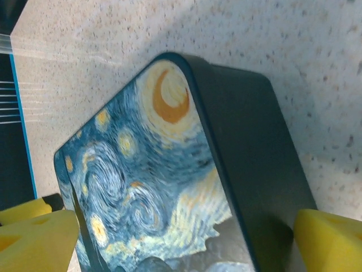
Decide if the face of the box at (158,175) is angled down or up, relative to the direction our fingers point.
Up

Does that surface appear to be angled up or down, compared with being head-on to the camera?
Down

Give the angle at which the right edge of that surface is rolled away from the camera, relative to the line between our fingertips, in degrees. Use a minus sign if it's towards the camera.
-42

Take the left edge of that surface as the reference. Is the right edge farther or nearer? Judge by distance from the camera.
Nearer

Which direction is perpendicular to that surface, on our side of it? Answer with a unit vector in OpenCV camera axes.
x=-0.68, y=0.13, z=-0.72

